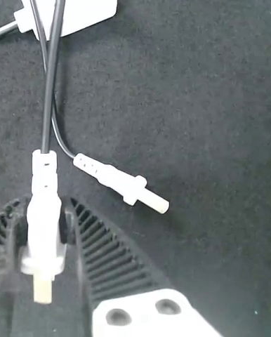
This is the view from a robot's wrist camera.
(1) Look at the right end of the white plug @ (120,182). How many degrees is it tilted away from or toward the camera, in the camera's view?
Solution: 19 degrees toward
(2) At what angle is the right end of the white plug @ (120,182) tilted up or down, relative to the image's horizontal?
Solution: 29 degrees down
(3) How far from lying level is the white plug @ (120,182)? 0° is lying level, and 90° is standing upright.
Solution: 19 degrees
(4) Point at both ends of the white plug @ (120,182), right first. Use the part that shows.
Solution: (168,208) and (74,157)
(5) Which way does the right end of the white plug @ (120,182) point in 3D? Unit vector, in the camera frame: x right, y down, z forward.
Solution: [0.85, 0.44, -0.29]
